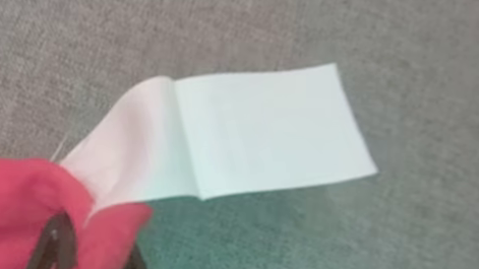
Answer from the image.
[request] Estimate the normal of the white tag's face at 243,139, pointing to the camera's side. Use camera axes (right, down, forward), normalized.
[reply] [0.43, -0.25, -0.87]
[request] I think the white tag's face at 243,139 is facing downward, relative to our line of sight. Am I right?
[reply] No.
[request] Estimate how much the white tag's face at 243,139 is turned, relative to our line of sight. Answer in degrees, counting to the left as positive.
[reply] -27
